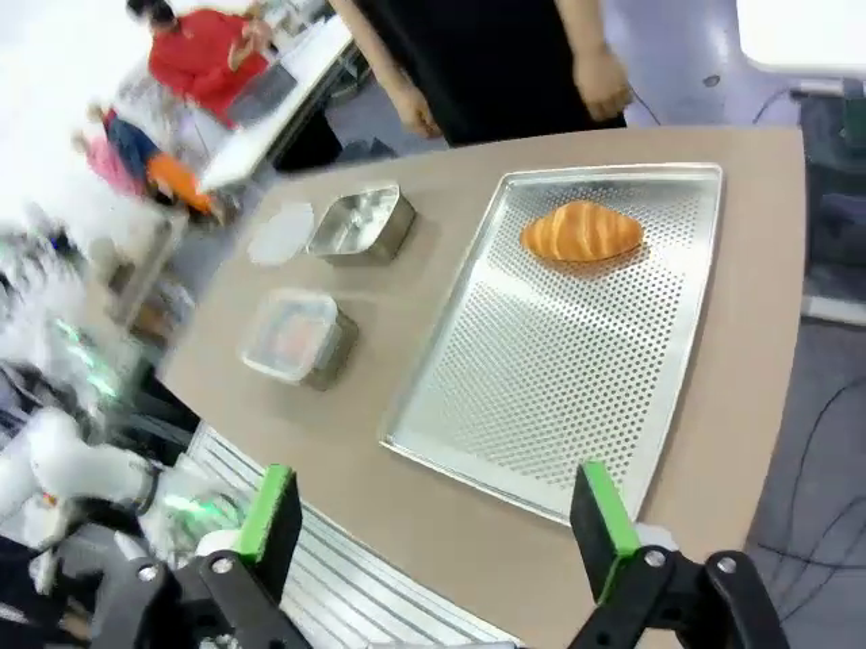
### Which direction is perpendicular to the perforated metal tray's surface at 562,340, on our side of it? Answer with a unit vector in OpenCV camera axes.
(-0.56, -0.47, -0.68)

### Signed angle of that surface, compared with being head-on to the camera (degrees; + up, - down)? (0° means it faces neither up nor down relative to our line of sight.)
28

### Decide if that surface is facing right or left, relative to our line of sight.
left

